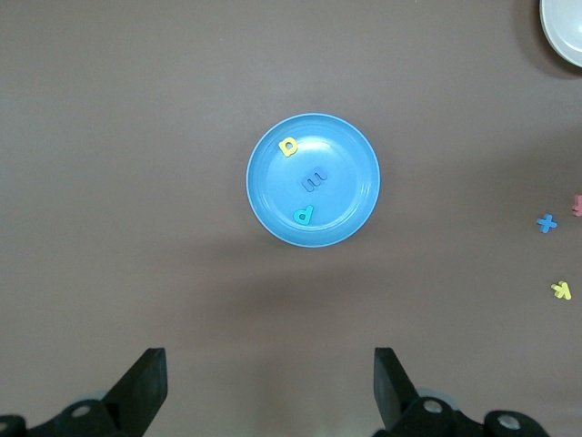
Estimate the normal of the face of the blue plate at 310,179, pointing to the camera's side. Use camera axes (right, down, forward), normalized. (0.02, 0.16, -0.99)
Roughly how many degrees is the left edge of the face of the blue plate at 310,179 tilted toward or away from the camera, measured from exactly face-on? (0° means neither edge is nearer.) 4° toward
